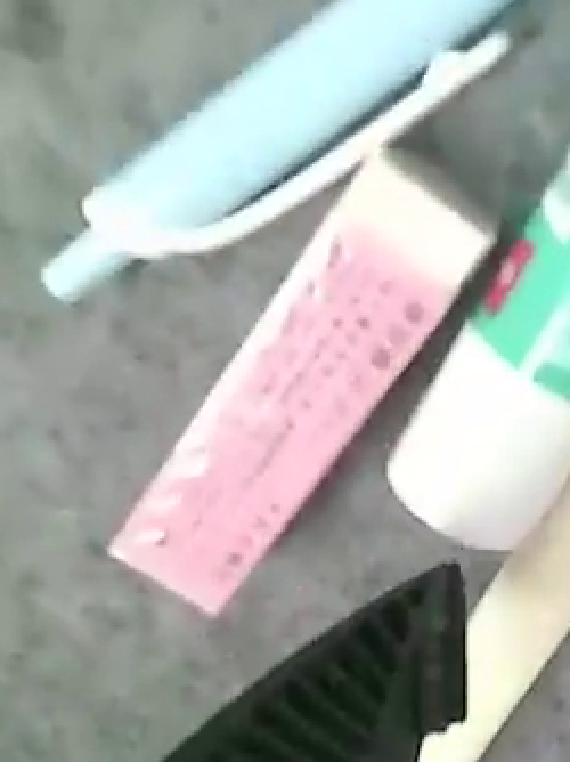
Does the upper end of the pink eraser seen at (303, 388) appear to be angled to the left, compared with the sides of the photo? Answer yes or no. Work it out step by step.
Ends: upper (432, 193); lower (169, 591)
Result: No.
